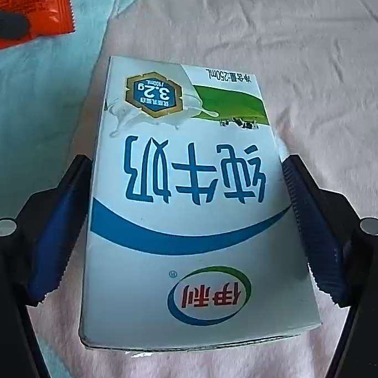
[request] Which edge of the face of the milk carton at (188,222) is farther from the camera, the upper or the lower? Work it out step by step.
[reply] Normal (right, down, forward): (0.17, -0.44, -0.88)
Result: upper
